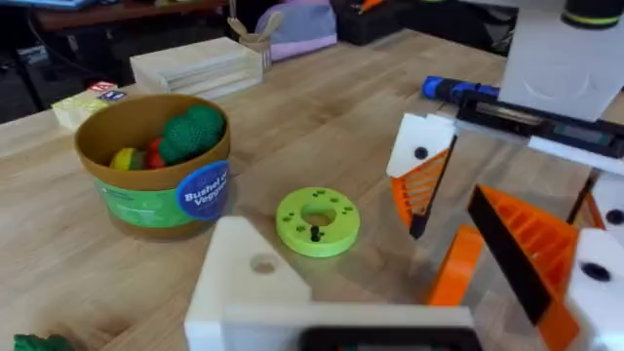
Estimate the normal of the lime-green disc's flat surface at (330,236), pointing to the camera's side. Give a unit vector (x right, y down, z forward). [0.07, -0.77, -0.63]
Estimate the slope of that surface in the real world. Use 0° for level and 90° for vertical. 1 degree.
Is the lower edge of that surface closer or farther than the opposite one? Closer.
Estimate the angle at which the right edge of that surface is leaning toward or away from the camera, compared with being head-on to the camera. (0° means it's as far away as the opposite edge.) Away from the camera by 8 degrees.
